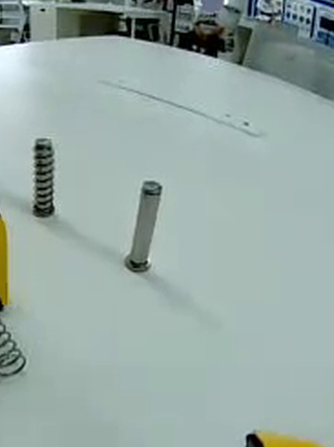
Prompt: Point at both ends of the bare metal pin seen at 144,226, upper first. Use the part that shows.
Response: 153,181 and 135,271

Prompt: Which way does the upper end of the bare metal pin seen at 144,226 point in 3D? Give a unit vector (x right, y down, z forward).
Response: [0.20, -0.82, -0.54]

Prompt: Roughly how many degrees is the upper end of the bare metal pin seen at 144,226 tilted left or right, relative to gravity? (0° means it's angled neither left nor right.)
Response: Right by 1°

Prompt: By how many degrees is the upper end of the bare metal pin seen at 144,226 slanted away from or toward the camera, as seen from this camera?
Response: Toward by 34°

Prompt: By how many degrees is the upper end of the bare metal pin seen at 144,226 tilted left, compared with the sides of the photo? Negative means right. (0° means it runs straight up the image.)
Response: -11

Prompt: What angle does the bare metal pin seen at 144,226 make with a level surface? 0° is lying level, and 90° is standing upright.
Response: 89°

